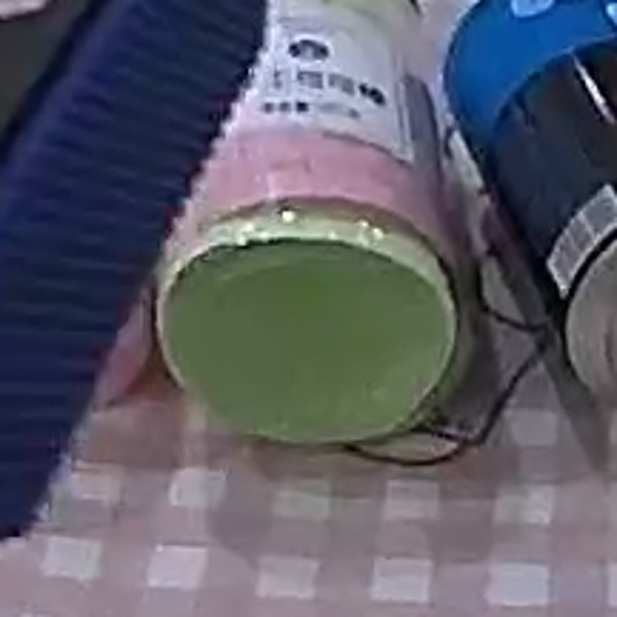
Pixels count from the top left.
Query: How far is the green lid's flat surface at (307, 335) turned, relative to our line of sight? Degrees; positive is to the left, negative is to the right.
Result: 0
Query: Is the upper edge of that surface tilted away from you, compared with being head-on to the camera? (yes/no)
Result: no
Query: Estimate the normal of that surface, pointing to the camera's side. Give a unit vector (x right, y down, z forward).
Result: [0.00, 0.63, -0.78]
